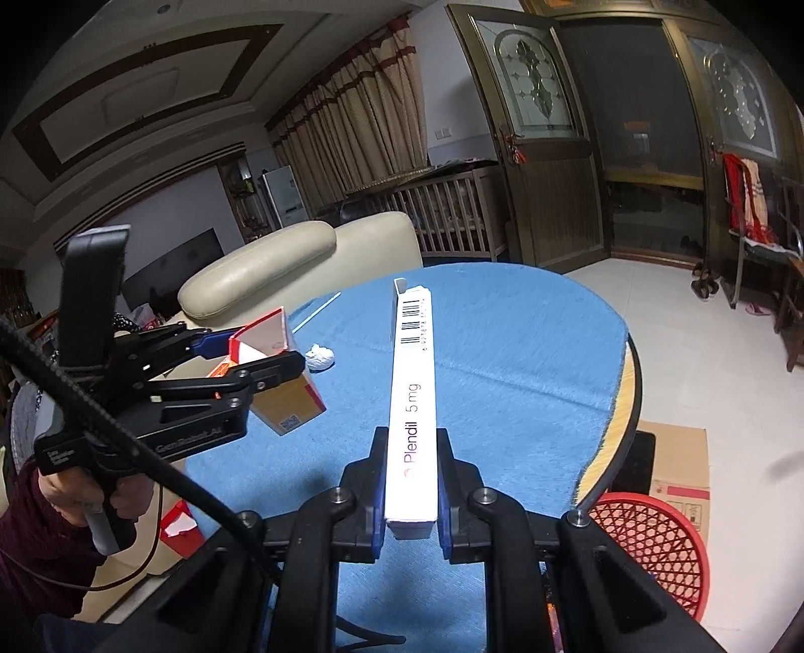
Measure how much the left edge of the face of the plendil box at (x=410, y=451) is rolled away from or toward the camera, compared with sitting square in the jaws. 3 degrees away
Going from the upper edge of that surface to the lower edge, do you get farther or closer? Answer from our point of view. Closer
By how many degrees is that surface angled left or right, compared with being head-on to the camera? 3 degrees left
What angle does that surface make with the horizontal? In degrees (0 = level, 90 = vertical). 18 degrees
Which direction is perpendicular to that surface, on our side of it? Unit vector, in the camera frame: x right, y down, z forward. [-0.07, -0.75, -0.65]
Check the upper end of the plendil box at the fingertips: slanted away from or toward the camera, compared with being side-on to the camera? Away
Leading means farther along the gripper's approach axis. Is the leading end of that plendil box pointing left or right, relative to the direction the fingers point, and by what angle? 3 degrees right
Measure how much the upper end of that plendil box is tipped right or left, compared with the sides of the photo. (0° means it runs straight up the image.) 3 degrees right
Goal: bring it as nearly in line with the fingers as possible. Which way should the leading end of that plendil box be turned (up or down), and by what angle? Turn it 32 degrees down
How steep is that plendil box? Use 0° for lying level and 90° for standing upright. 14 degrees
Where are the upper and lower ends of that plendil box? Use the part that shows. (x=418, y=280) and (x=406, y=539)
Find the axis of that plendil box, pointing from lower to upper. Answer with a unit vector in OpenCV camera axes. [0.06, -0.67, 0.74]
